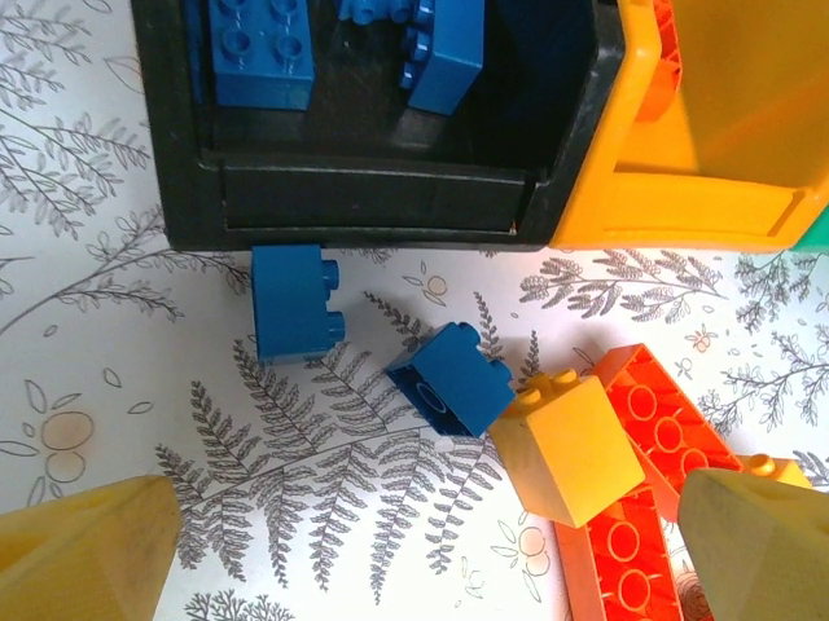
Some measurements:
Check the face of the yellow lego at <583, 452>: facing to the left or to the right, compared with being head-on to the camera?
to the right
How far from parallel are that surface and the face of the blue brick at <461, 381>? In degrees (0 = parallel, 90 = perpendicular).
1 degree
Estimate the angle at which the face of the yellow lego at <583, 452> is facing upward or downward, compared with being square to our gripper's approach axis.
upward by 38 degrees
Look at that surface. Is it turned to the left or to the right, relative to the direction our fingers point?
to the right
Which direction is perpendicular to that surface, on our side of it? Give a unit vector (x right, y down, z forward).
[0.29, -0.20, -0.93]
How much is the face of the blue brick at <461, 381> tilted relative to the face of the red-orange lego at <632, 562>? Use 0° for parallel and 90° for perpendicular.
4 degrees
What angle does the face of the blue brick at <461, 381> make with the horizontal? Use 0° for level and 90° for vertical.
1 degree
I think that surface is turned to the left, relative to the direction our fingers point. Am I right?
no
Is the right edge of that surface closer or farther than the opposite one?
farther
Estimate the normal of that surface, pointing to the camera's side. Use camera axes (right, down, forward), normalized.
[0.30, -0.20, -0.93]
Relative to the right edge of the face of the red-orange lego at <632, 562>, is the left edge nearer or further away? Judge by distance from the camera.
nearer
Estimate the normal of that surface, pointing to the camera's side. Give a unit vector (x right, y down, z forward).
[0.24, -0.22, -0.95]
